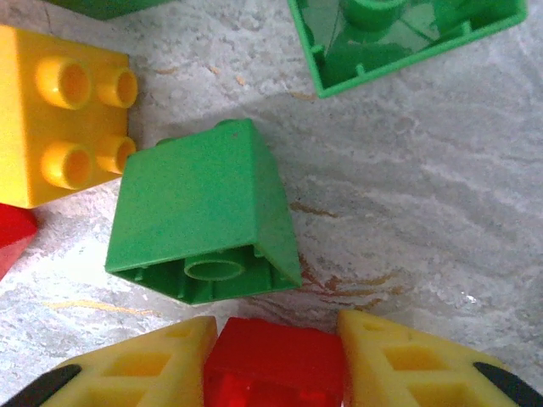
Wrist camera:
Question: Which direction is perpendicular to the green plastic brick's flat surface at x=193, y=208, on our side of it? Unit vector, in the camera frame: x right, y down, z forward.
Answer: [-0.31, -0.44, -0.85]

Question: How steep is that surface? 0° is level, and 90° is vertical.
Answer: 43 deg

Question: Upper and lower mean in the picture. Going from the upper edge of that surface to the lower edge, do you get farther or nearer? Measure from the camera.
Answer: nearer

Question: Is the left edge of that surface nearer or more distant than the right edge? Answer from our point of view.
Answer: more distant

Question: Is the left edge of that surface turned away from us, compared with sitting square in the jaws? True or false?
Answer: true

